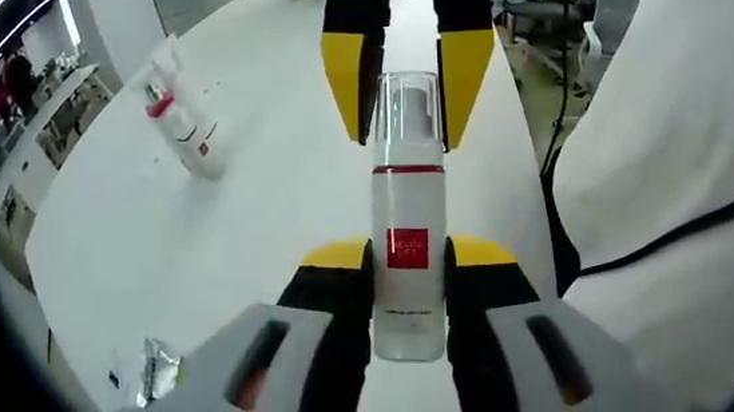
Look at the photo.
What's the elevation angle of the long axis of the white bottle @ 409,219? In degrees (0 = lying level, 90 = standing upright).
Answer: 26 deg
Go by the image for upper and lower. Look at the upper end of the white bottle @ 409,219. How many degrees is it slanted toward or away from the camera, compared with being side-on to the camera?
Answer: away from the camera by 1 deg
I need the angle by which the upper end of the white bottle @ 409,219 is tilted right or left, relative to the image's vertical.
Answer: 0 deg
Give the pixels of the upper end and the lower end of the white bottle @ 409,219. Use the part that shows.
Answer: 409,73 and 408,361
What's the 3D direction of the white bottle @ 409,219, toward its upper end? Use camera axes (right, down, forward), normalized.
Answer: (0.04, -1.00, 0.06)
